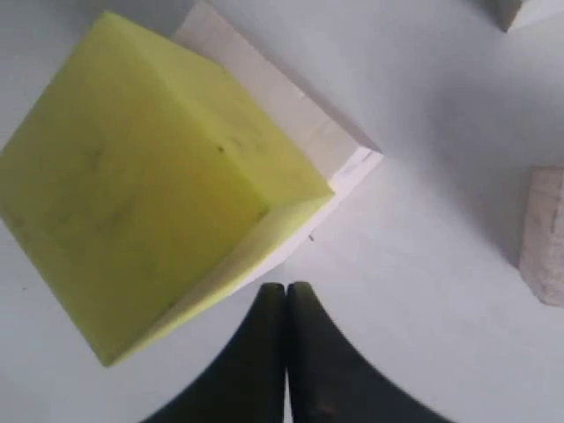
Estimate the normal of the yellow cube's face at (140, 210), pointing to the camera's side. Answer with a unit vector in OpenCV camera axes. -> x=-0.36, y=0.07, z=-0.93
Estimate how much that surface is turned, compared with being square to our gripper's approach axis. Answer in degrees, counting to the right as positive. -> -23
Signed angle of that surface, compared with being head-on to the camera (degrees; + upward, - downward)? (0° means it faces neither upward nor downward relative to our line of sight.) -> -5
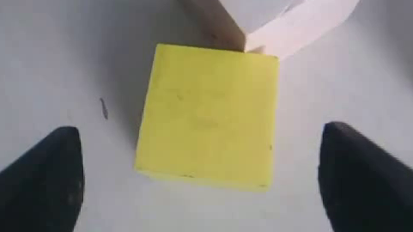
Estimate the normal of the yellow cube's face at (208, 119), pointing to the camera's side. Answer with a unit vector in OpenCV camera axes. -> x=-0.05, y=-0.21, z=-0.98
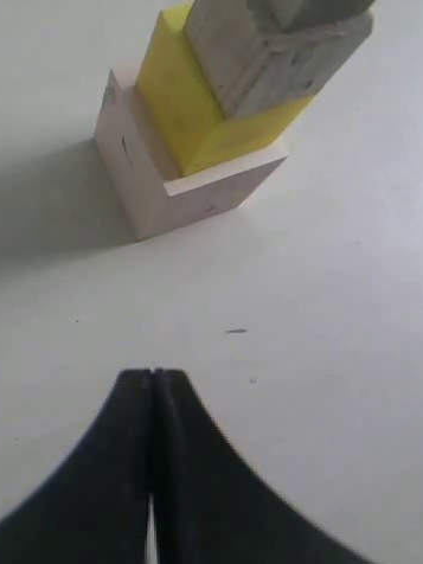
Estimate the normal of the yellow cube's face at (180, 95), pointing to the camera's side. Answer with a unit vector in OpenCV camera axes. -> x=-0.82, y=0.41, z=-0.40
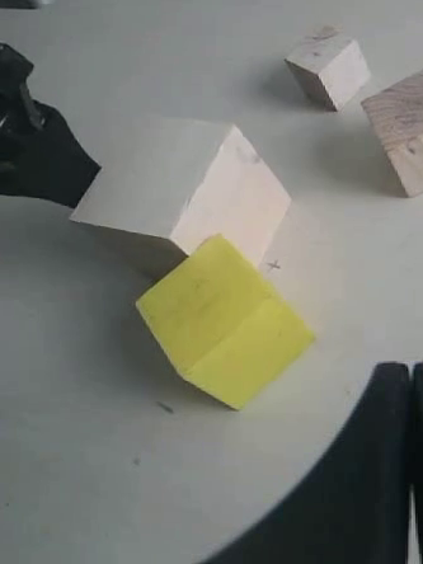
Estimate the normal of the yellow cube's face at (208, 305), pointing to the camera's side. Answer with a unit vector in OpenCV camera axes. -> x=-0.51, y=-0.46, z=-0.73
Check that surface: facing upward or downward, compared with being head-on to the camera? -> upward
